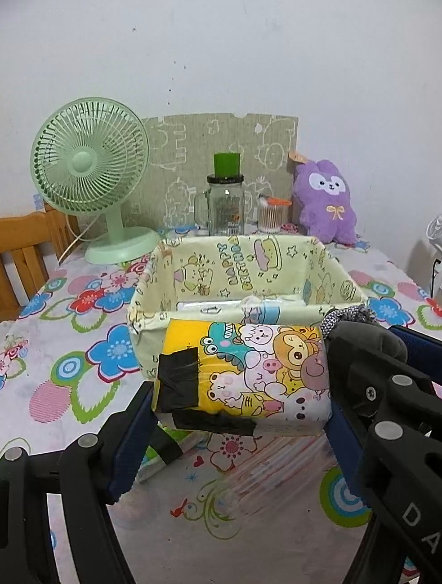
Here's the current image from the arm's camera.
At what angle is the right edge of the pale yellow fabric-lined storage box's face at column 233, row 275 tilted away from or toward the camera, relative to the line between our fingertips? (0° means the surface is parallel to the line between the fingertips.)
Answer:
away from the camera by 4 degrees
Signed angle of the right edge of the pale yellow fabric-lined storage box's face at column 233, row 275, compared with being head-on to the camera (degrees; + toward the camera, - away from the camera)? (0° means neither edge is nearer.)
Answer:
-4
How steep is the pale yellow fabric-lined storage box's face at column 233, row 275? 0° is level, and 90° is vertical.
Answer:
84 degrees
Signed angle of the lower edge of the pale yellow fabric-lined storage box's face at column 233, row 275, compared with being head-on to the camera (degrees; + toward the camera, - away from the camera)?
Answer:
-23
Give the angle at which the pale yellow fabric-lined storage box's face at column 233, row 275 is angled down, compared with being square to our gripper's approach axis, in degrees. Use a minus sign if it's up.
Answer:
15
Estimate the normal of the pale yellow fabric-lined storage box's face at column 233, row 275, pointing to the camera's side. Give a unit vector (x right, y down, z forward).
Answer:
(0.02, 0.44, -0.90)
